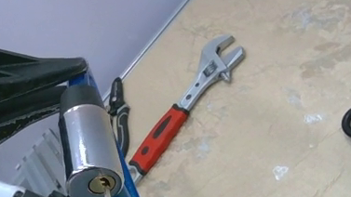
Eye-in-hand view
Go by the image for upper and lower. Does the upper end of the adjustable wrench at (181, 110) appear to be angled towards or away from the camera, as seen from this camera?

away

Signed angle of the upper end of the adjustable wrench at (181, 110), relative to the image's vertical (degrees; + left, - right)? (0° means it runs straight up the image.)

-36

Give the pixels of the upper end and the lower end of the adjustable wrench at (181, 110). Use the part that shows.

(234, 37) and (130, 178)

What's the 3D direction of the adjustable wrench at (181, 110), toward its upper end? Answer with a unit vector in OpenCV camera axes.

(0.58, -0.79, 0.18)

